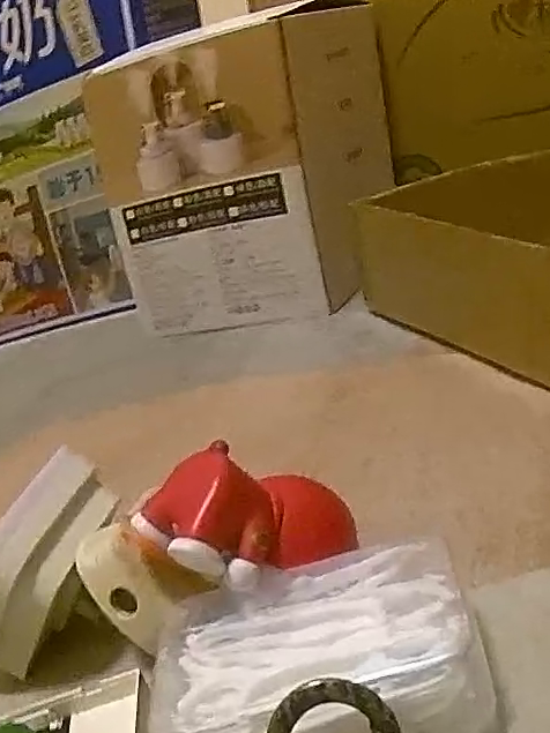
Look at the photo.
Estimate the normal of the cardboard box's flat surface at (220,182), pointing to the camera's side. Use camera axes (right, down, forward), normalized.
x=-0.40, y=0.43, z=-0.81

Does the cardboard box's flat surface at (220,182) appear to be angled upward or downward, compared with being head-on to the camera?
Down

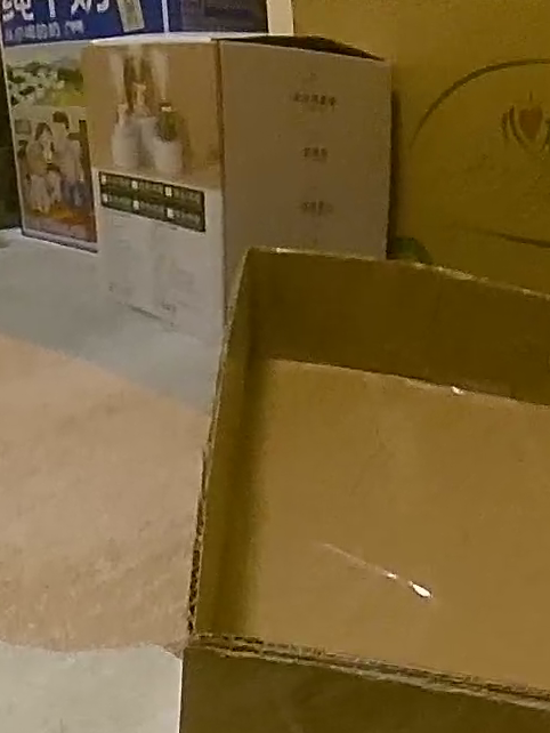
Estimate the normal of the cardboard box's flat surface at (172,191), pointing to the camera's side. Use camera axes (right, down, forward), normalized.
x=-0.75, y=0.16, z=-0.64

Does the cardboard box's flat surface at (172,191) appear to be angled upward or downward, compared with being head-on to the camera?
Down

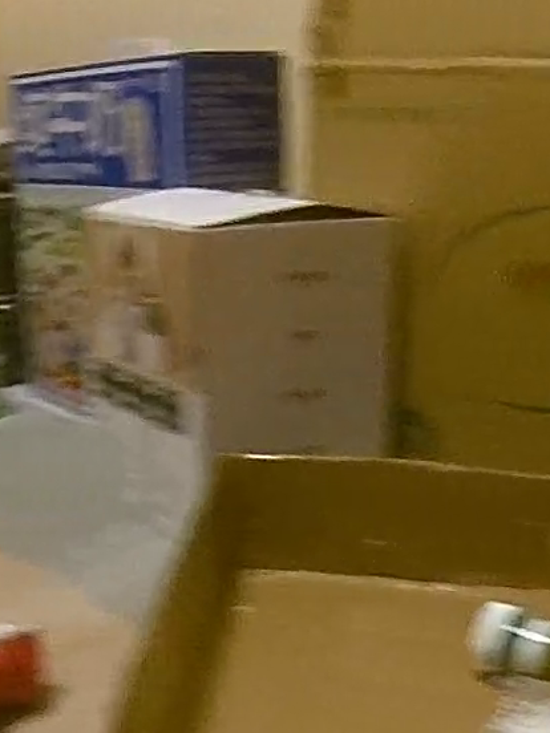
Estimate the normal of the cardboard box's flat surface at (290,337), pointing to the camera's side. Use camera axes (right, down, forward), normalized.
x=0.59, y=0.20, z=-0.78

